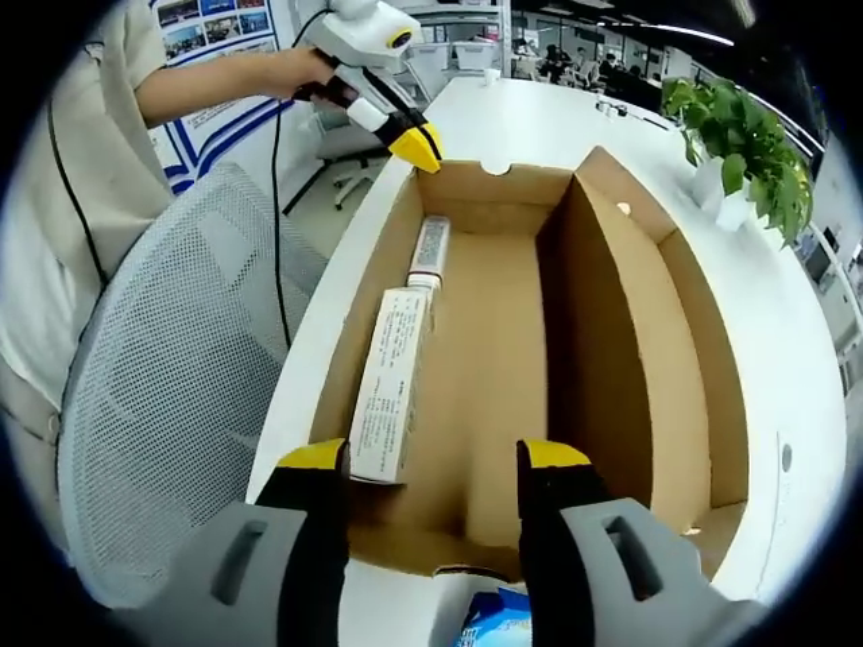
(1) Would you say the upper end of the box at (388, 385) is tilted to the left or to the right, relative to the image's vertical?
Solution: right
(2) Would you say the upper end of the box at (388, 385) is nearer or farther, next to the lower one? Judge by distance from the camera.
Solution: farther
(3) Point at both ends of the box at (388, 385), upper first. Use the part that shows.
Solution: (410, 288) and (370, 482)
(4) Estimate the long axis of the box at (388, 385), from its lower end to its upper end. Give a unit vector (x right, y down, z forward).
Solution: [0.14, -0.85, 0.52]
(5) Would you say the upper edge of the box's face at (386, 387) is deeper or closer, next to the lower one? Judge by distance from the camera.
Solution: deeper
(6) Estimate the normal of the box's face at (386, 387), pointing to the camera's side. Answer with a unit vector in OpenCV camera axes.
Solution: [-0.05, -0.53, -0.85]
